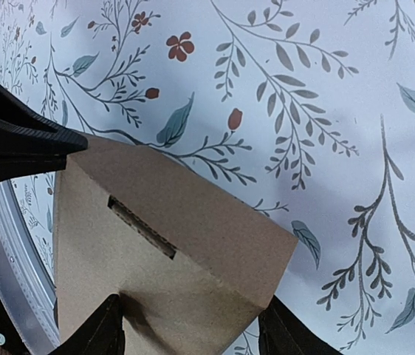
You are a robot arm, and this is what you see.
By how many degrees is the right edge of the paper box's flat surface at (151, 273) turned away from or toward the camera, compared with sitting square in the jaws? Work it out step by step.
Normal (right, down, forward): x=-0.46, y=0.17, z=-0.87
Line between the fingertips: x=1.00, y=-0.02, z=0.08
Result: 32 deg toward the camera

